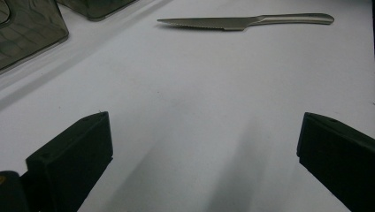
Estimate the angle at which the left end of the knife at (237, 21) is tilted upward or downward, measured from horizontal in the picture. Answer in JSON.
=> {"direction": "down", "degrees": 3}
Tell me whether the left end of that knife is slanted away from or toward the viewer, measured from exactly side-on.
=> Toward
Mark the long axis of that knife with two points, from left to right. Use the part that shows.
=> (158, 25) and (334, 17)
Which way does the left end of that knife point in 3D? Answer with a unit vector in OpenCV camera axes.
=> x=-0.95, y=0.16, z=-0.26
